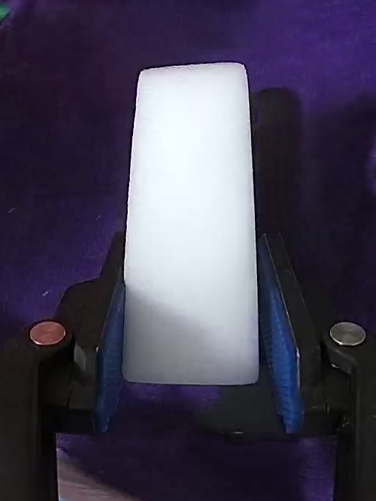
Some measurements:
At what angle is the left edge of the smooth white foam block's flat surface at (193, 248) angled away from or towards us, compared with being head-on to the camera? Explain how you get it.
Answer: Normal (right, down, forward): [-0.09, -0.19, -0.98]
Result: Away by 4 degrees
